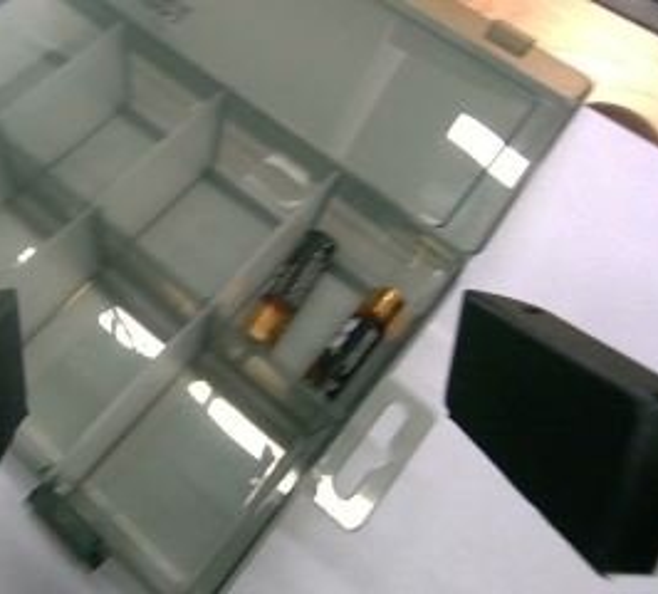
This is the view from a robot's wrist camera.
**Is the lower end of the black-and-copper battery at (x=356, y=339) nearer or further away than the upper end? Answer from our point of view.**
Nearer

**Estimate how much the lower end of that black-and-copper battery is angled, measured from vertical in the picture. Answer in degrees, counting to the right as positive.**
-38

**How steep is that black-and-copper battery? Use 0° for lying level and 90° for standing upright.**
0 degrees

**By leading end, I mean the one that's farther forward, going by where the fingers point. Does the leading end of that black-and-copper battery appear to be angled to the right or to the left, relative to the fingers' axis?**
To the right

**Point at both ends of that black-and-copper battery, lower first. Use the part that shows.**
(x=317, y=389) and (x=396, y=288)

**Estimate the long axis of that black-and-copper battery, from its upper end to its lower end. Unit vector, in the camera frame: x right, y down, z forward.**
(-0.56, 0.69, -0.45)

